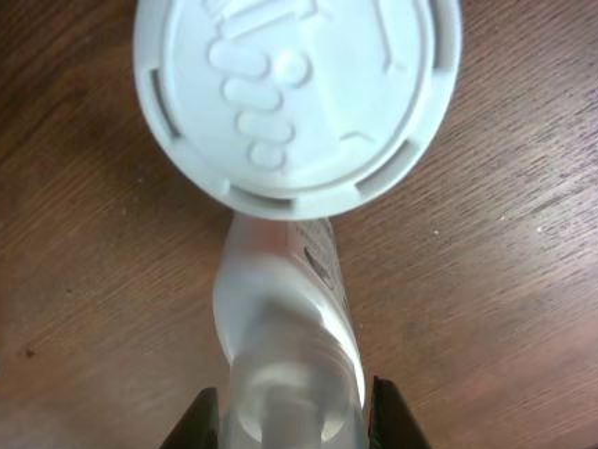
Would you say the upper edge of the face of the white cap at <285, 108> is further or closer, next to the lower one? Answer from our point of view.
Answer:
closer
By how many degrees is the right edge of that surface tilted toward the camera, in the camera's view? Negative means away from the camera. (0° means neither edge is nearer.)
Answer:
1
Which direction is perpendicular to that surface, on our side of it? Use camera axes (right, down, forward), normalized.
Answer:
(0.01, 0.47, -0.88)
